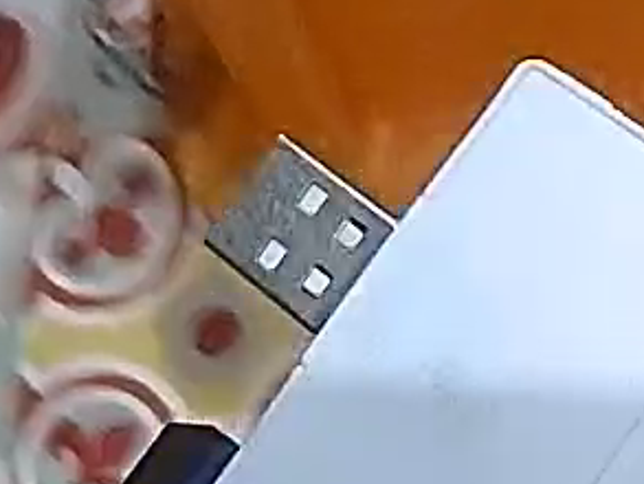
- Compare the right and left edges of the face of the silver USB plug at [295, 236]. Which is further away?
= The left edge.
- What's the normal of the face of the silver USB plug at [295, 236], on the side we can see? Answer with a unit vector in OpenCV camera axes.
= x=-0.28, y=-0.15, z=-0.95
